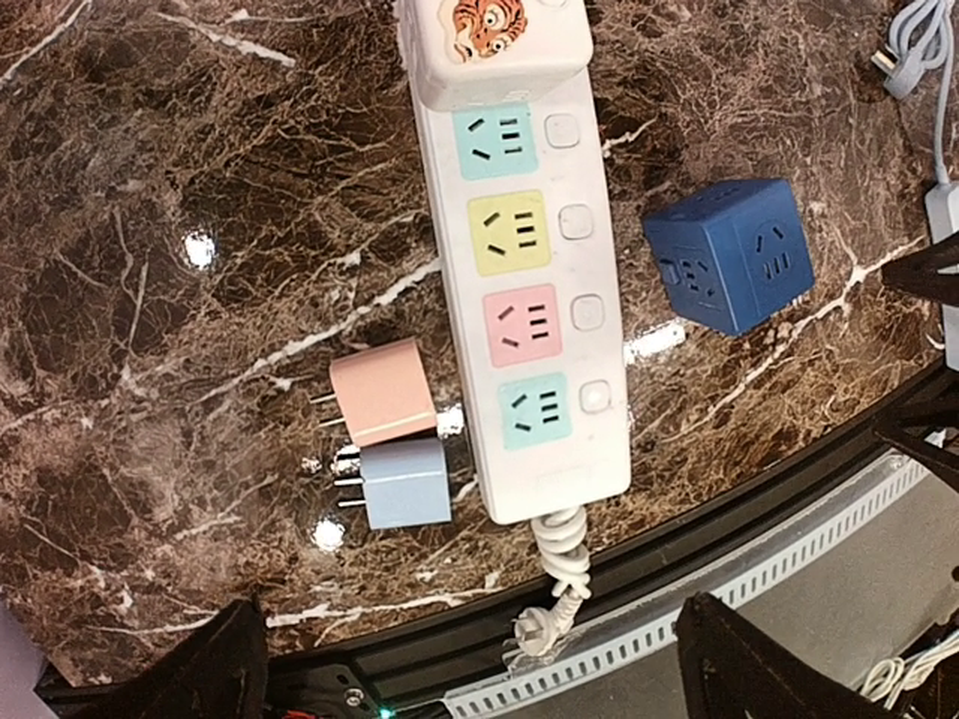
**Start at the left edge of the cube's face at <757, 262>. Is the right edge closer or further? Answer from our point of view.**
further

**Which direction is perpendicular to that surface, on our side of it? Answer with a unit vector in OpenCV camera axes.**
x=0.18, y=0.26, z=-0.95

